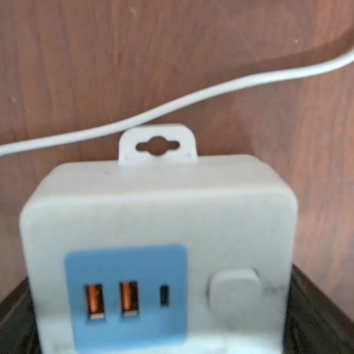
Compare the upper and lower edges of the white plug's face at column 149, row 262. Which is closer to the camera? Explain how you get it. Normal (right, down, forward): (0.09, 0.33, -0.94)
Result: upper
